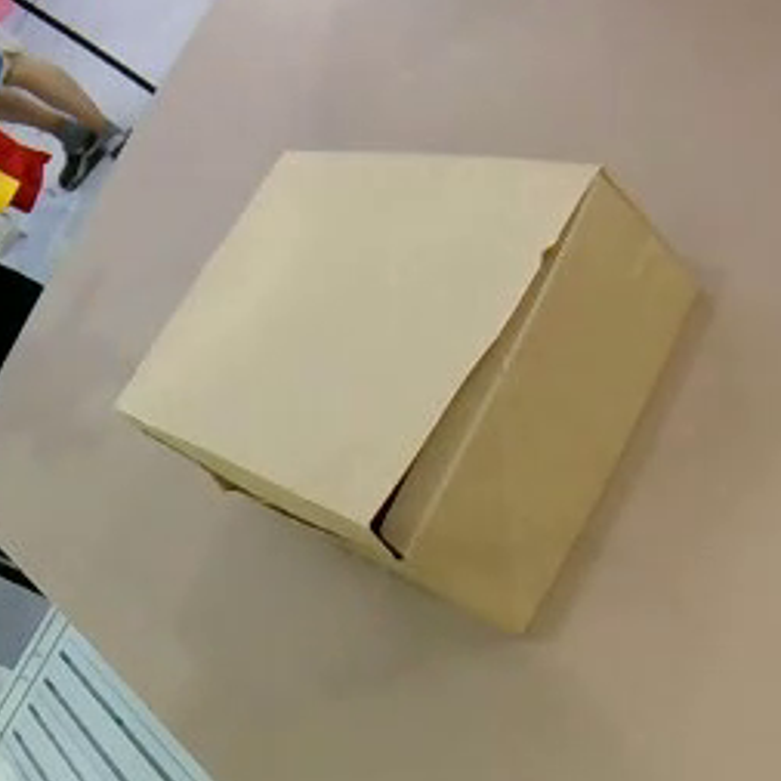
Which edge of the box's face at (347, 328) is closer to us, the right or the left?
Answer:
Right
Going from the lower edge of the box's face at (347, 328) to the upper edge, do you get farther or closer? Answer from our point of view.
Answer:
Farther
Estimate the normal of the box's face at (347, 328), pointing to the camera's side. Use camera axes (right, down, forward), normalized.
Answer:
(-0.61, -0.53, -0.59)
